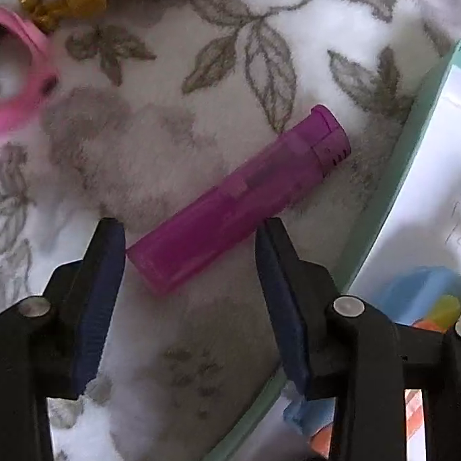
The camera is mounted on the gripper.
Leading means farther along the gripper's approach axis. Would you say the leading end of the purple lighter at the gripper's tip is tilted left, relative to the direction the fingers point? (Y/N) N
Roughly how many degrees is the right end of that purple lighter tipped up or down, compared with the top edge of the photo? 37° up
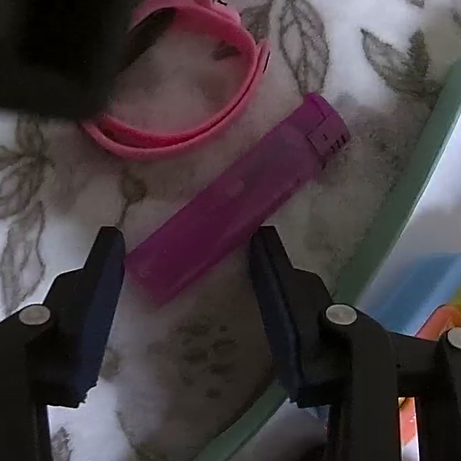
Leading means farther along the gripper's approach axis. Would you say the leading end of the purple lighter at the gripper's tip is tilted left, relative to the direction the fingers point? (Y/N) N
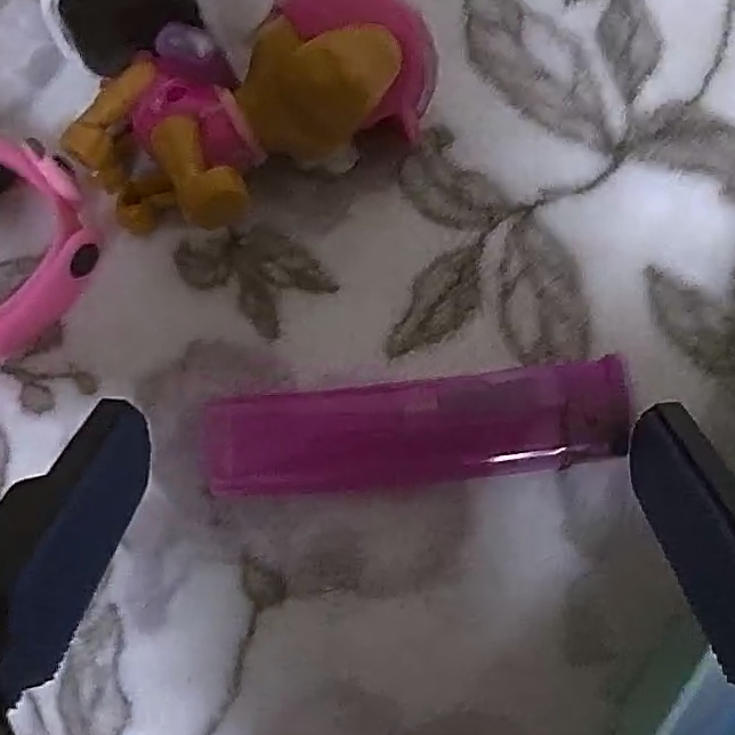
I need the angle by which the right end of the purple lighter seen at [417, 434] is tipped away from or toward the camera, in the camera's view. 2° toward
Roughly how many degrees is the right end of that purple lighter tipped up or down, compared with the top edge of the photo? 6° up
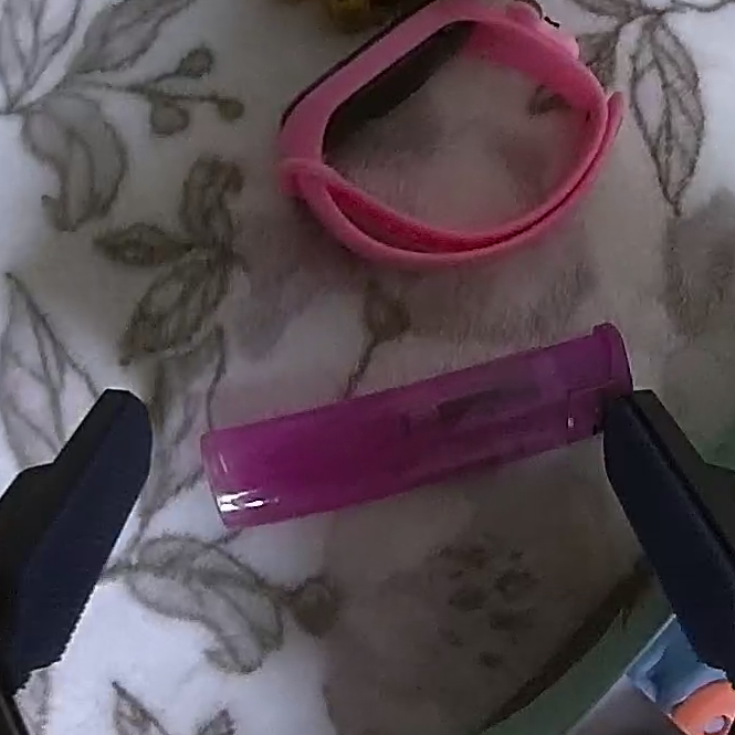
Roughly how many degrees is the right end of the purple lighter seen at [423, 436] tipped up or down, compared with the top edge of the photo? 15° up
